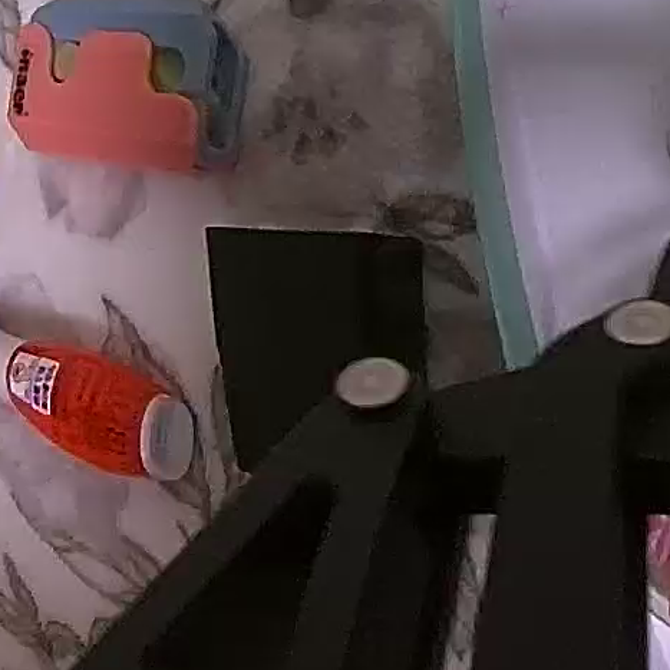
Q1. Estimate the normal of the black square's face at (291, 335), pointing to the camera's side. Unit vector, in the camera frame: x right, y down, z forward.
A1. x=-0.46, y=0.10, z=-0.88

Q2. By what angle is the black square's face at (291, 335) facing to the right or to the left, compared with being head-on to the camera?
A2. to the left by 30°

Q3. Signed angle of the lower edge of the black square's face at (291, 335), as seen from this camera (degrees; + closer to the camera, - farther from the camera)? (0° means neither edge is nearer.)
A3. -6

